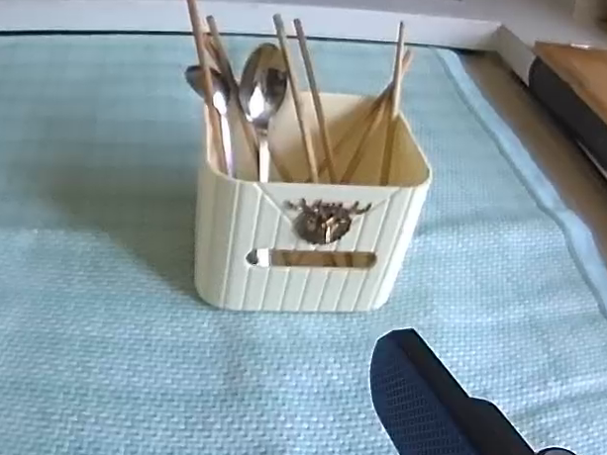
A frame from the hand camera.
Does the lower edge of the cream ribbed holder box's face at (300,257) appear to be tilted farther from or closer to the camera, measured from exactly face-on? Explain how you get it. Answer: Normal (right, down, forward): [0.14, 0.66, -0.74]
Result: Farther from the camera
